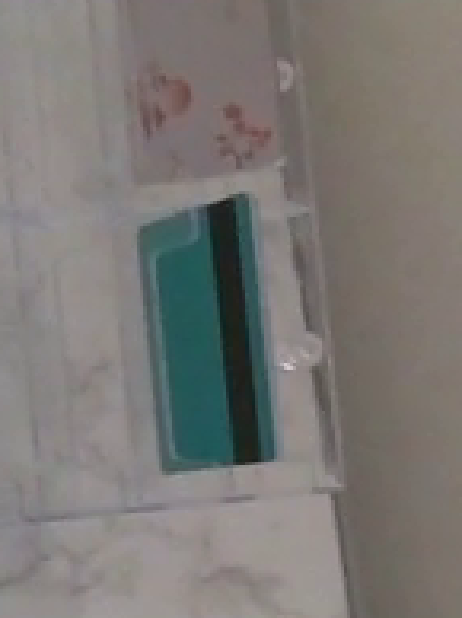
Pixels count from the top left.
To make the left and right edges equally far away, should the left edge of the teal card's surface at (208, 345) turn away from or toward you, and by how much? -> Turn it toward me by 32°
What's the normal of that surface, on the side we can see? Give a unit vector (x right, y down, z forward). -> x=-0.51, y=-0.03, z=-0.86
